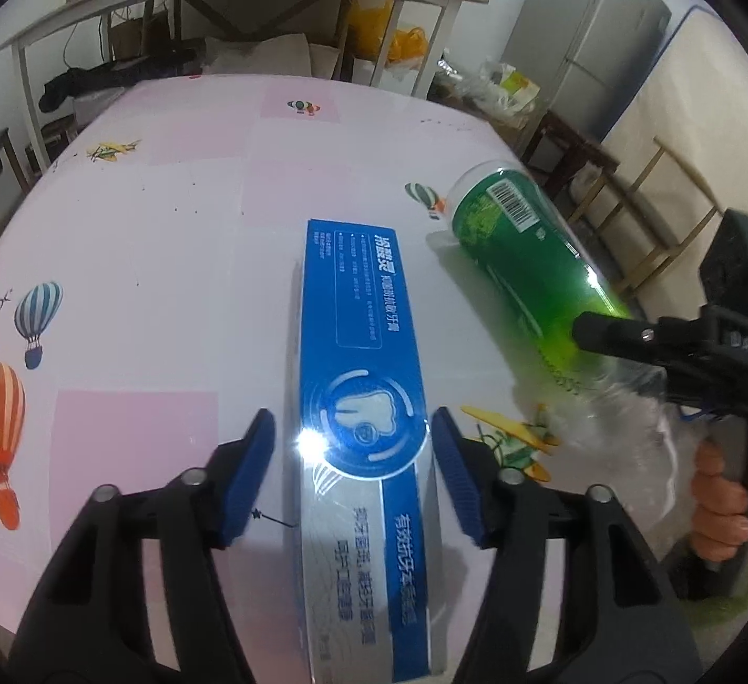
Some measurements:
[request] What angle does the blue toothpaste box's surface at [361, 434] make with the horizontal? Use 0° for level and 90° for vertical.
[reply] 2 degrees.
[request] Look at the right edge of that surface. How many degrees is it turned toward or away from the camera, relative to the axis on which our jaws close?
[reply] 10 degrees away.
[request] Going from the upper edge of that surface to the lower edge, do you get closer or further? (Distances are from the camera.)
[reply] Closer.
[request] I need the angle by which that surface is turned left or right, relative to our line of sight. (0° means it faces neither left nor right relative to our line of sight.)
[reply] 12 degrees right.
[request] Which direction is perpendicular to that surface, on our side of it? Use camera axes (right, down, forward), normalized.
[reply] (0.23, -0.51, -0.83)
